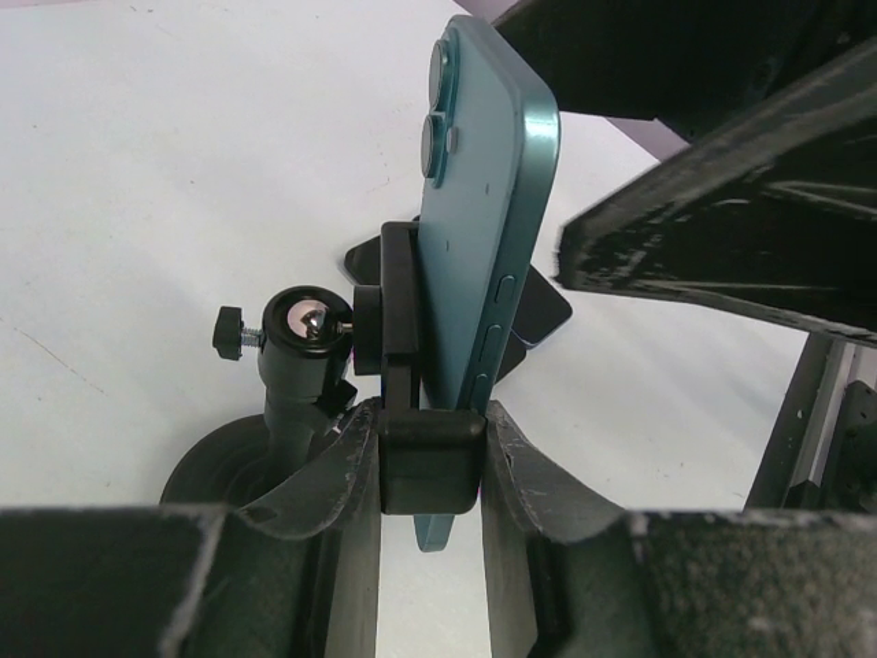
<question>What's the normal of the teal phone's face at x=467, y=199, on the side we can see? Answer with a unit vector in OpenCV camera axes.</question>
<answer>[-0.96, 0.00, -0.26]</answer>
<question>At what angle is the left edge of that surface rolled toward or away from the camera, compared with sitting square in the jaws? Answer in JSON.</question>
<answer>{"direction": "away", "degrees": 74}</answer>
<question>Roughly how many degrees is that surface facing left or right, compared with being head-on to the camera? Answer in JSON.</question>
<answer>{"direction": "left", "degrees": 72}</answer>
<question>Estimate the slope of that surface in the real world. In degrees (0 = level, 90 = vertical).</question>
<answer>83°</answer>
